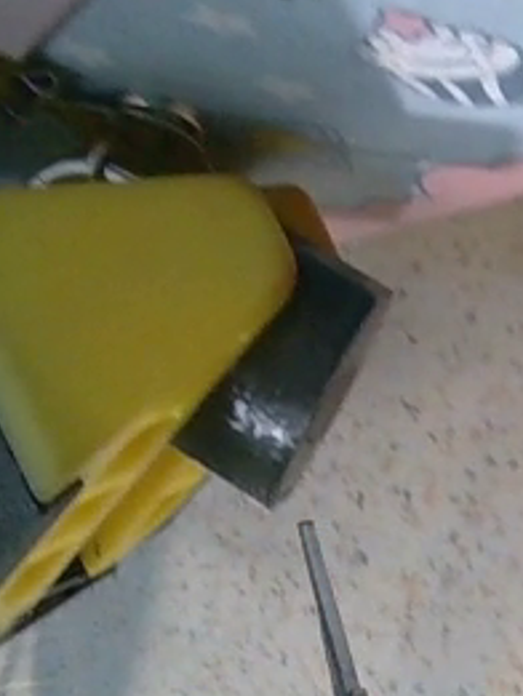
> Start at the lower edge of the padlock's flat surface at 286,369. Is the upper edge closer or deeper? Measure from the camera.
Closer
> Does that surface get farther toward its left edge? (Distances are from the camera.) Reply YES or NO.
YES
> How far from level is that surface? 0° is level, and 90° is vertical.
47 degrees
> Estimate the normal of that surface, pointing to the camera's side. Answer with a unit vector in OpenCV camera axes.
(-0.33, 0.14, -0.93)
